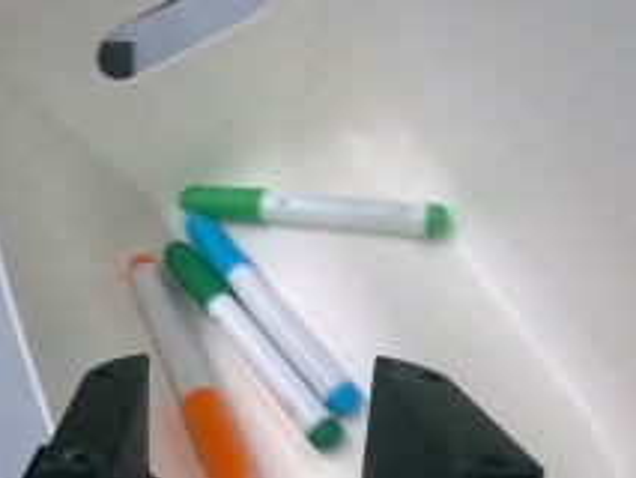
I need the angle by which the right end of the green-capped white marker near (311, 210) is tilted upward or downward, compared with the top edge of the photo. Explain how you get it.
Ends: right (450, 222); left (180, 199)
Result: 5° downward.
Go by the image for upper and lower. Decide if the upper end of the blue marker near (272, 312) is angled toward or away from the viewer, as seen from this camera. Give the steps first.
Ends: upper (190, 215); lower (354, 411)
Axis, lower to upper (right, down, forward): [-0.60, -0.62, 0.51]
Result: Away from the viewer.
